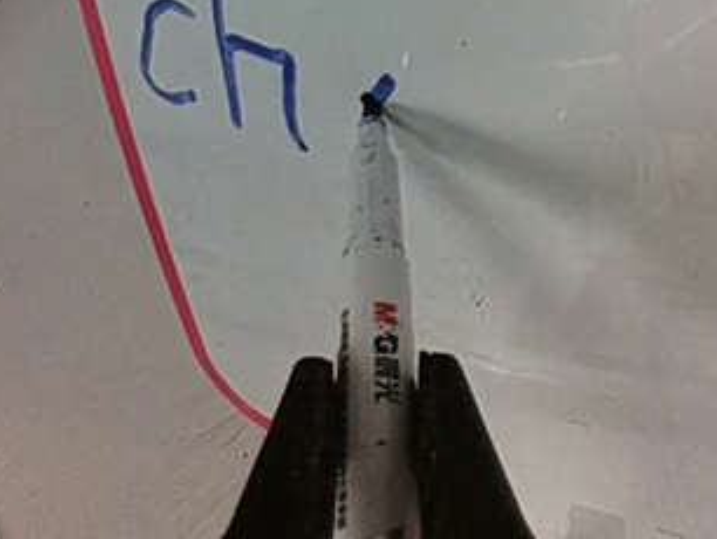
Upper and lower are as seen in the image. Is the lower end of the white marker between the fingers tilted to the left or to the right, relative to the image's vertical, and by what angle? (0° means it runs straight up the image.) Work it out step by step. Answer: Ends: lower column 379, row 538; upper column 374, row 97
Result: 1° to the right
